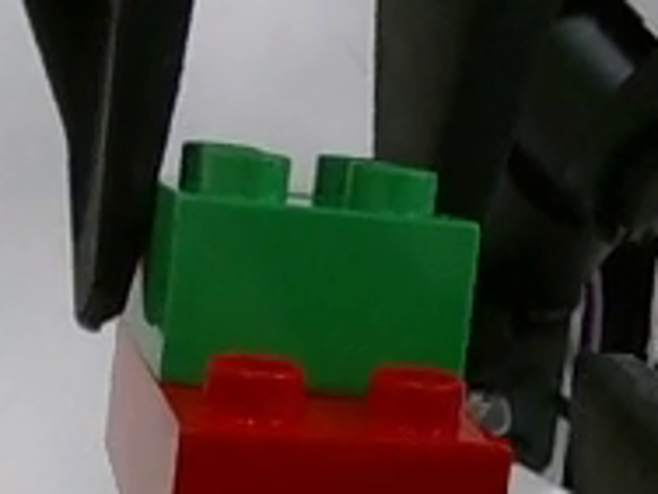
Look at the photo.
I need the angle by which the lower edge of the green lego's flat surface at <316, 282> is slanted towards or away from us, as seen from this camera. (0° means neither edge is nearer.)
Away from us by 5°.
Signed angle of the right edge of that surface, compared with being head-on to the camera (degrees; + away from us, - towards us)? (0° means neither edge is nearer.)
14
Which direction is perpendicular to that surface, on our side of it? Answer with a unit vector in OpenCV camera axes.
(0.25, 0.07, -0.97)
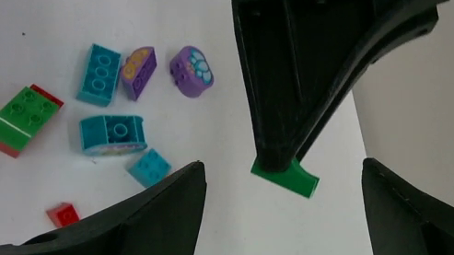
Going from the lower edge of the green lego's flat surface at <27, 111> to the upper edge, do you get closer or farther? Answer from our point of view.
Farther.
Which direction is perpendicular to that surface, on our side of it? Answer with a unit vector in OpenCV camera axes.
(0.58, -0.35, -0.73)
